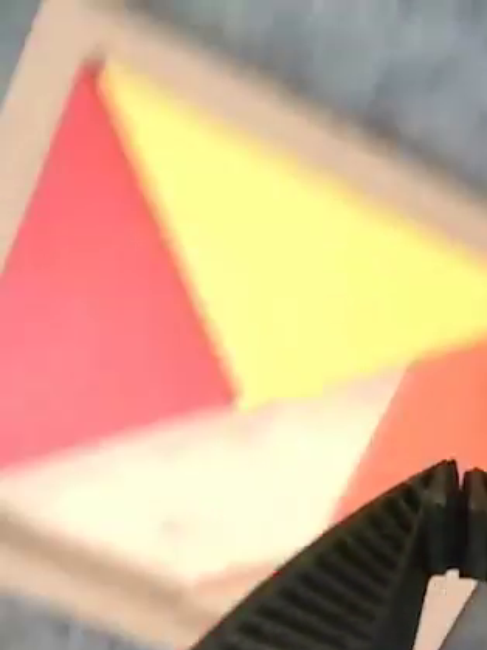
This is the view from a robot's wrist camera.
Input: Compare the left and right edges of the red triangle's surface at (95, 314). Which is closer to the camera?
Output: Right.
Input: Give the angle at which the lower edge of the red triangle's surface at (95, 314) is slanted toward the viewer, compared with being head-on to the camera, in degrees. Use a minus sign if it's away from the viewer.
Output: -10
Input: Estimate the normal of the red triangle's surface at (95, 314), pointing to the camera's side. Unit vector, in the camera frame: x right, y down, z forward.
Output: (-0.31, 0.17, -0.94)
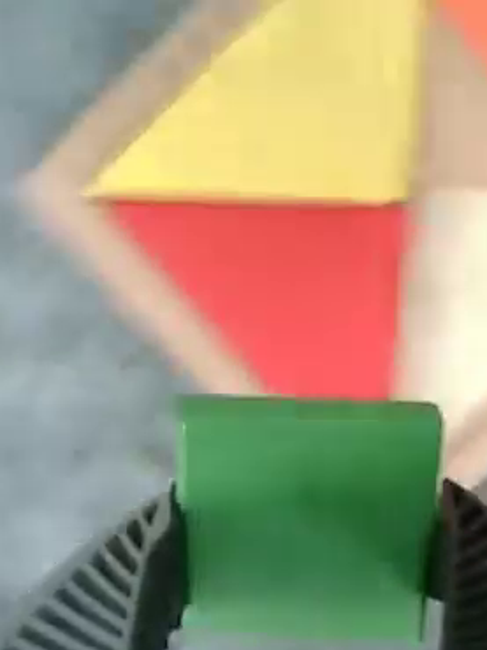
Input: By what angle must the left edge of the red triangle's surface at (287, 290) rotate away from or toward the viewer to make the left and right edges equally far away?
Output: Turn it 3 deg toward the viewer.
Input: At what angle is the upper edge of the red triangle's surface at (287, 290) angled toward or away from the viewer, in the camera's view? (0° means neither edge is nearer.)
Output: 7 deg toward.
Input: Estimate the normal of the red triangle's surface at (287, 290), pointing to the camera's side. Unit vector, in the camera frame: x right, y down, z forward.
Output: (-0.10, 0.17, -0.98)
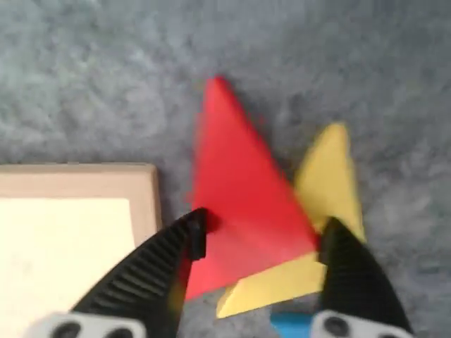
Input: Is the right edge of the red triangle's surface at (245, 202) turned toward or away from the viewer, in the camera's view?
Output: Toward.
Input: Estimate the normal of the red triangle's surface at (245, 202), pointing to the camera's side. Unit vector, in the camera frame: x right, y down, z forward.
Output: (-0.31, 0.34, -0.89)
